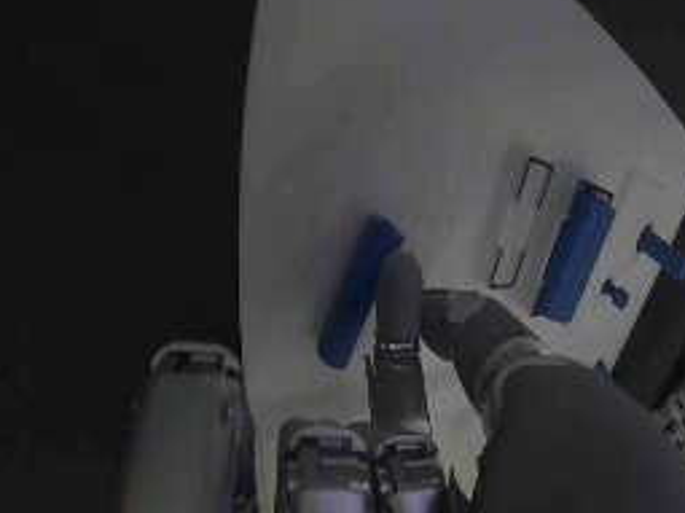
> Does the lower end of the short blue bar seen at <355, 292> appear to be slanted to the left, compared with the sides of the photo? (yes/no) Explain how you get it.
Ends: lower <328, 366>; upper <385, 219>
Result: yes
